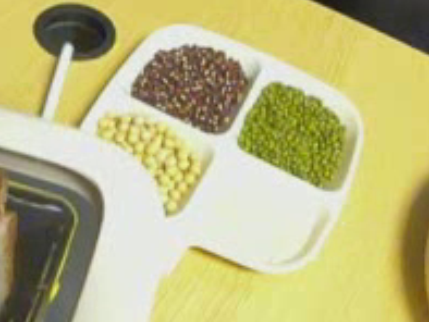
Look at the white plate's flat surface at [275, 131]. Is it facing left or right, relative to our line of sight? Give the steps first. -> Normal (right, down, forward): x=0.27, y=-0.54, z=-0.80
Result: Right.
